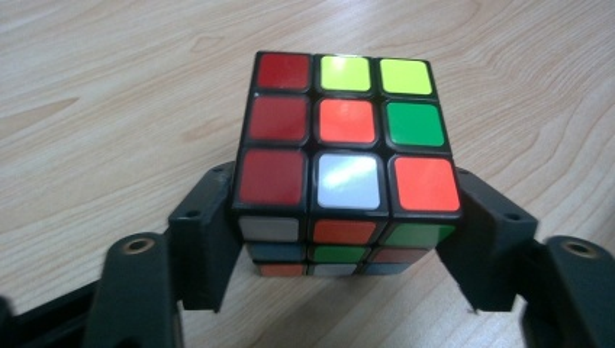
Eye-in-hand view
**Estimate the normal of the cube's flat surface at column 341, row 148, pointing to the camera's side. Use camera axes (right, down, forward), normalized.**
[0.04, -0.42, -0.90]

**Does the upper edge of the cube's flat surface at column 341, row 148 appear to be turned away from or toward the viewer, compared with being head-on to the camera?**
Away

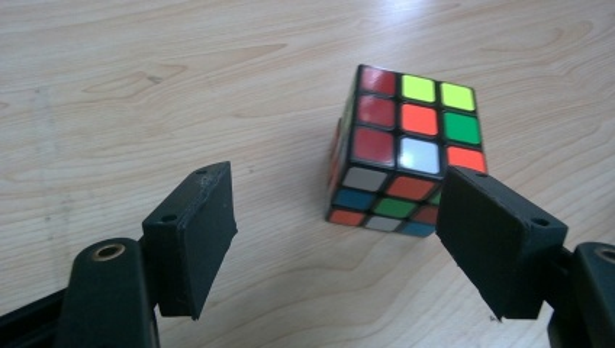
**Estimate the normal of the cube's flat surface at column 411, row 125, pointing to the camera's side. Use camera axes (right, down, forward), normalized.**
[0.13, -0.48, -0.87]

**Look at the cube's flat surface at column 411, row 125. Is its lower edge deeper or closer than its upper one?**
Closer

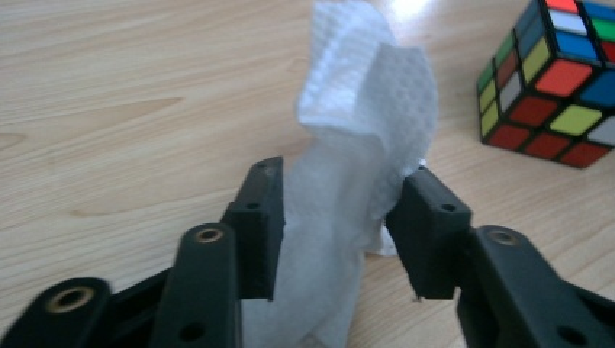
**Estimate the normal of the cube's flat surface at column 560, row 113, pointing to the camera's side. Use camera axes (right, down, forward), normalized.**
[-0.31, 0.77, -0.56]

